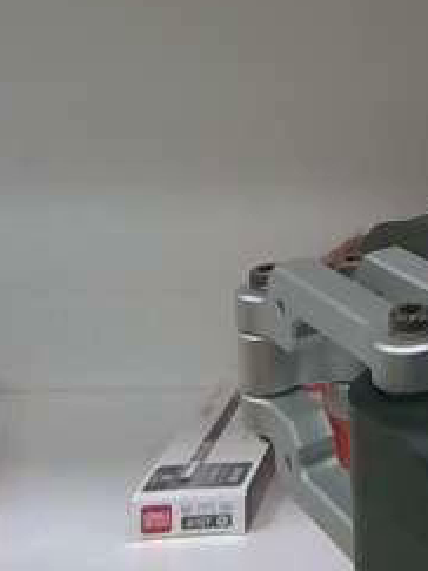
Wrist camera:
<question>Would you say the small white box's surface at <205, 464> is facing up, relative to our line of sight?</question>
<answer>yes</answer>
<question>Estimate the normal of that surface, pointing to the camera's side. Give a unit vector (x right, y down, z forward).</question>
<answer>x=-0.05, y=-0.96, z=-0.29</answer>
